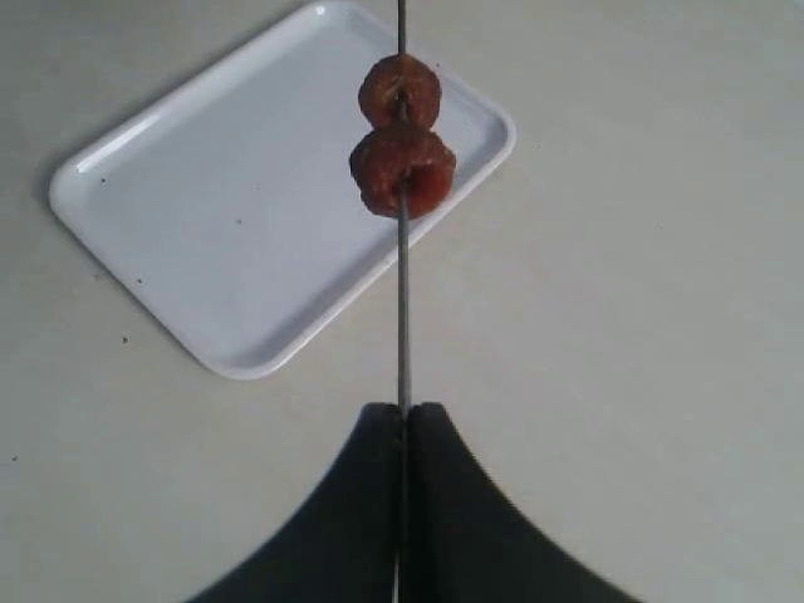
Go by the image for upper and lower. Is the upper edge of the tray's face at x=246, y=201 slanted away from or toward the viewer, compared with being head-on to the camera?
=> Away from the viewer
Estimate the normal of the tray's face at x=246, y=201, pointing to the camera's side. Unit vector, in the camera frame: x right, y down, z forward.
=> (0.07, -0.41, -0.91)
